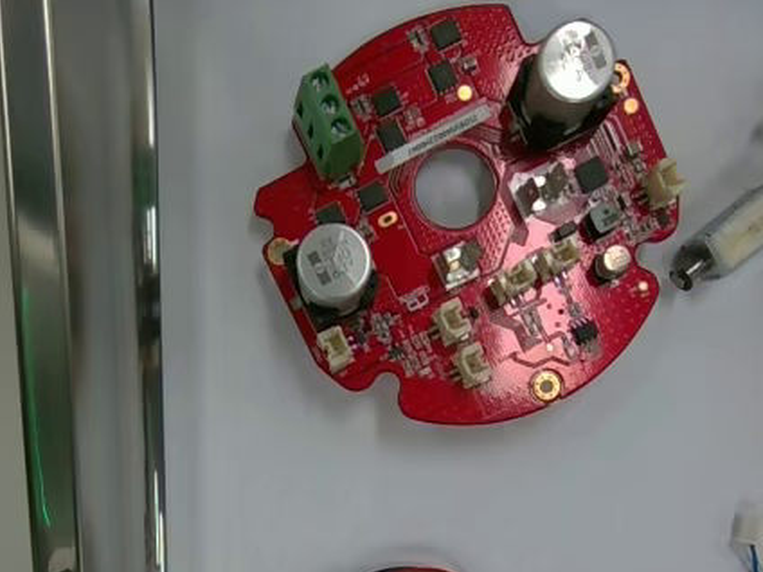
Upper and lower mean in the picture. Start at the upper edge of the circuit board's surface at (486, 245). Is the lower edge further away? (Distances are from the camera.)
No.

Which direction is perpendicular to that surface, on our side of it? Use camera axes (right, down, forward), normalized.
x=0.05, y=-0.27, z=-0.96

